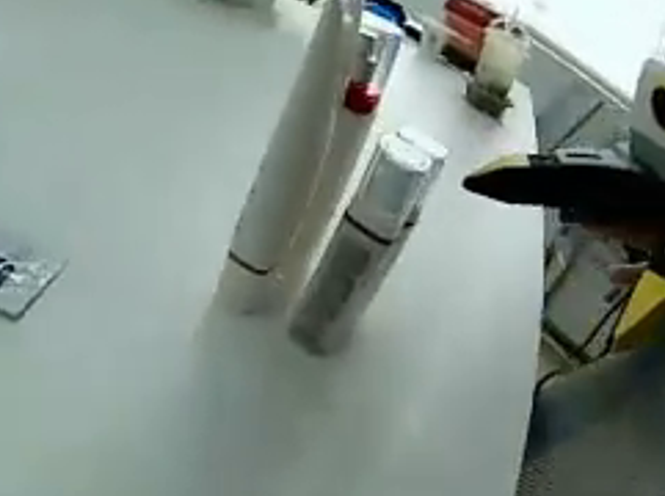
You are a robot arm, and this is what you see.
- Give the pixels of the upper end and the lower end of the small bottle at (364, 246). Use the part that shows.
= (412, 143) and (308, 347)
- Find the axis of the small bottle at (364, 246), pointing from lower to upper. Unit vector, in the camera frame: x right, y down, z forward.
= (0.41, -0.79, -0.46)
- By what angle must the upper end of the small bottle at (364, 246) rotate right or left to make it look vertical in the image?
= turn it 27° left
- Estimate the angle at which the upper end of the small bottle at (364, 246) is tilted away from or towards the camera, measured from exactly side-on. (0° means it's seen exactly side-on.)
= 27° towards
